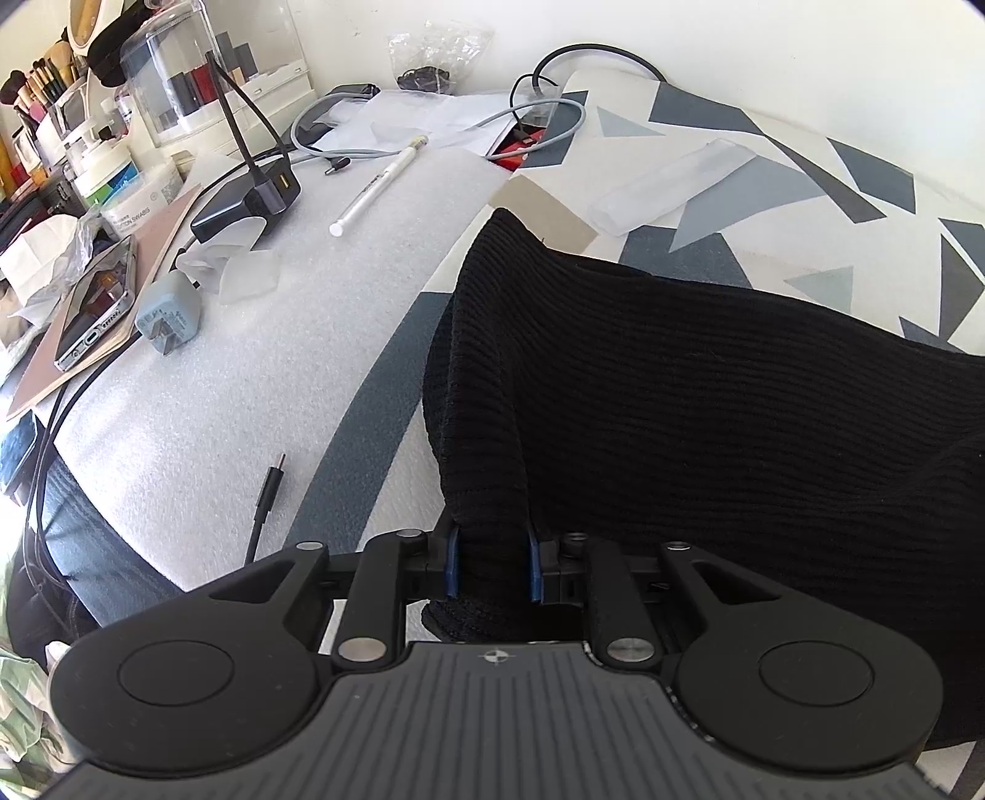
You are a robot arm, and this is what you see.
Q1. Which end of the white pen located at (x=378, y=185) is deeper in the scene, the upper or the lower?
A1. the upper end

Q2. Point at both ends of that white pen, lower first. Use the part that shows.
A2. (x=332, y=236) and (x=426, y=137)

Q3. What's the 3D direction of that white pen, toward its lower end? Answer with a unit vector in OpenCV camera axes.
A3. [-0.21, 0.77, -0.60]

